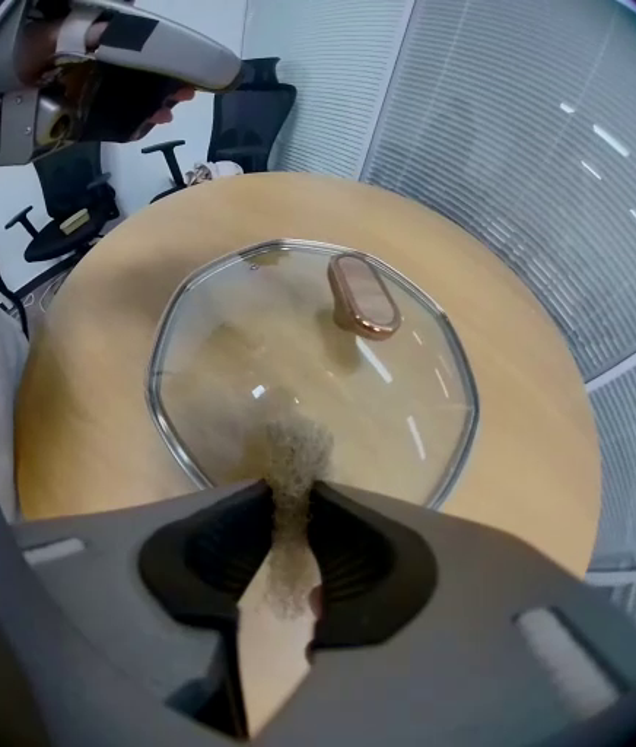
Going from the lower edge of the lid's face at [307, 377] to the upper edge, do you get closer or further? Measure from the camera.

Further

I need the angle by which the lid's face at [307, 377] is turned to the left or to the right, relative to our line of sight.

12 degrees to the right

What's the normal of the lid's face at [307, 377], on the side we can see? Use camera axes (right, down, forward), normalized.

(0.23, -0.45, -0.86)

